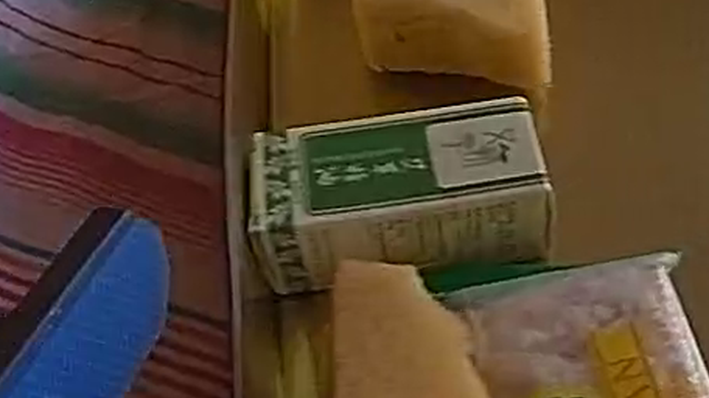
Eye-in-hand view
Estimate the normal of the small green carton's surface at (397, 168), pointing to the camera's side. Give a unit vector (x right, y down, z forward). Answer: (-0.12, -0.53, -0.84)
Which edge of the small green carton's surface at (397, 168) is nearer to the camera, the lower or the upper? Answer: lower
